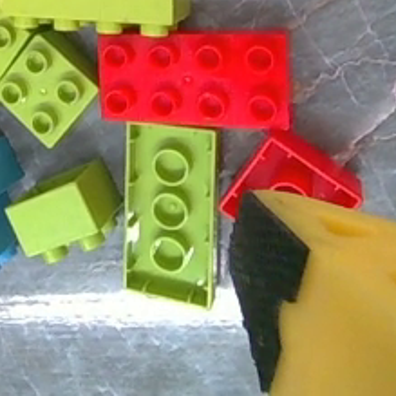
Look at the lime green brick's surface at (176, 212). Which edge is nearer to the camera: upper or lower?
upper
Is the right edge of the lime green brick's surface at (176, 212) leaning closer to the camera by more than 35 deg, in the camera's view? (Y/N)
N
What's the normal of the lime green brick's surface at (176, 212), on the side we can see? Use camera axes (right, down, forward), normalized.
x=-0.26, y=0.31, z=-0.91
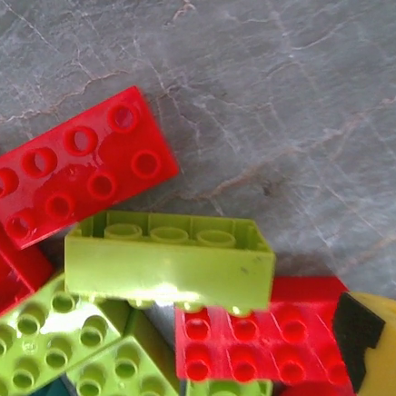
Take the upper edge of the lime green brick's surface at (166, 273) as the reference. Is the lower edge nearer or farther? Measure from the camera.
farther
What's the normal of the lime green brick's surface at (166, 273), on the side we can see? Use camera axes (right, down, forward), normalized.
x=0.04, y=0.23, z=-0.97
